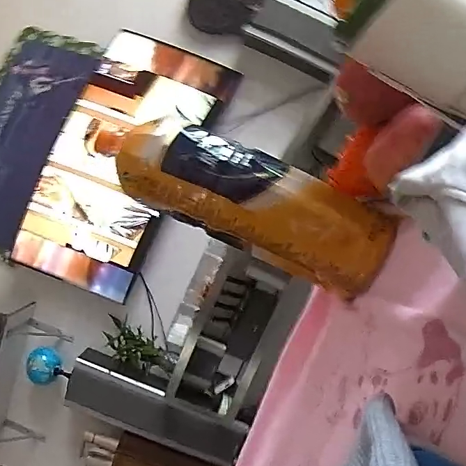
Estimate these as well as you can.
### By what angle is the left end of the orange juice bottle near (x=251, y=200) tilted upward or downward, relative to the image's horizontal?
24 degrees up

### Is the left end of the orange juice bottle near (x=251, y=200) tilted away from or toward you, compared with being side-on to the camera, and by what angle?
2 degrees away

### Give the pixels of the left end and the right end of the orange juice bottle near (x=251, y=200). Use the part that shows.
(x=119, y=145) and (x=382, y=264)

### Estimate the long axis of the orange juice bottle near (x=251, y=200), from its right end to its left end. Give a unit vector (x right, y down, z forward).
(-0.90, -0.43, 0.03)

